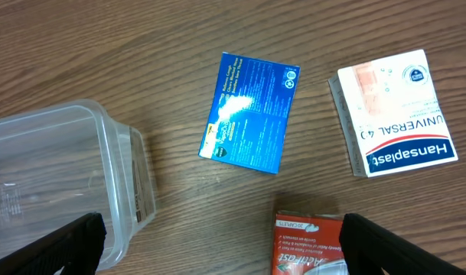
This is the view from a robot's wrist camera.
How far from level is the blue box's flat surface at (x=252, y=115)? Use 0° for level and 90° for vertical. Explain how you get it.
Normal (right, down, forward): [-0.05, -0.10, -0.99]
Up: [-0.06, -0.09, -0.99]
Result: 1°

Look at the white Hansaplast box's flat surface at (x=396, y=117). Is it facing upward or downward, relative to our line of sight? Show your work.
Normal (right, down, forward): [-0.09, -0.10, -0.99]
Result: up

